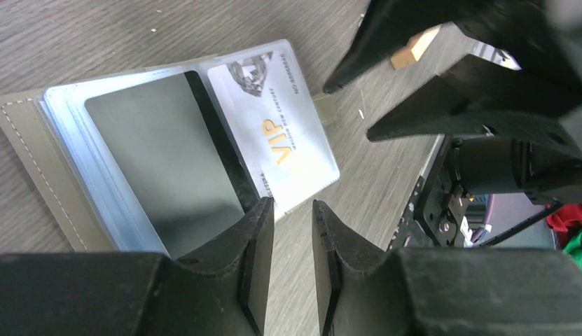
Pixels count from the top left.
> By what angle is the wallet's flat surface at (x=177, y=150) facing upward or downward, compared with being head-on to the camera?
8° upward
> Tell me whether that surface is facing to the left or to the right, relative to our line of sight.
To the right
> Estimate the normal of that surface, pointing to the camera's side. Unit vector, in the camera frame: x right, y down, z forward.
(0.60, -0.08, -0.80)
